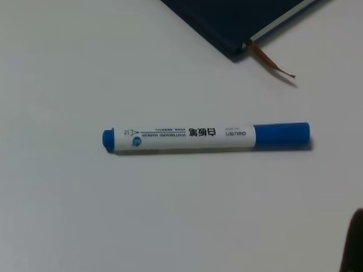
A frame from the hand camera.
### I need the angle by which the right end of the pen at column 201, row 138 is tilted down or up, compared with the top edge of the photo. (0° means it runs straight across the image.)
Up by 2 degrees.

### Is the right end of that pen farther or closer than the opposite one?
Farther.

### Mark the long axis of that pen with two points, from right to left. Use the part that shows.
column 310, row 134 and column 102, row 142

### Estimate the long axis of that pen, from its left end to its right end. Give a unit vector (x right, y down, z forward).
[0.97, -0.04, 0.22]

